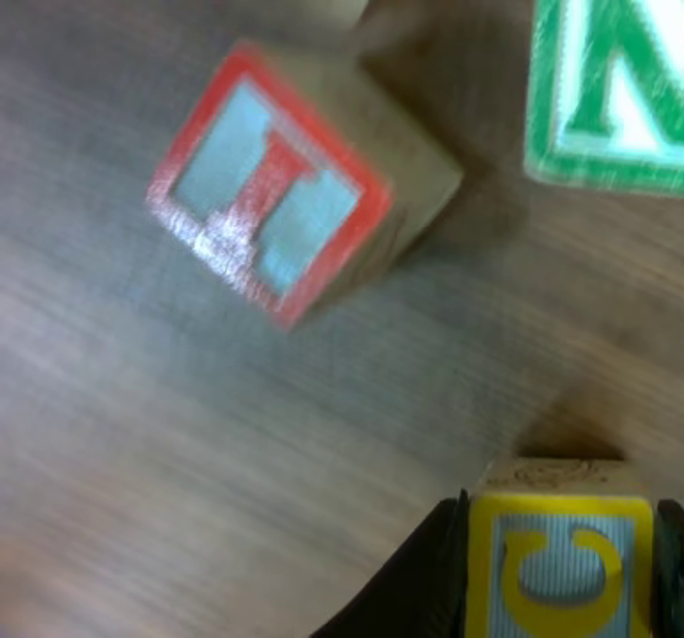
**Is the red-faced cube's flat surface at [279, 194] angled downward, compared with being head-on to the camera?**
Yes

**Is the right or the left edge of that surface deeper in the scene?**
Left

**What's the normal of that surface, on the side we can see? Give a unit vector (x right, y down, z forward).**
x=-0.49, y=0.32, z=-0.81

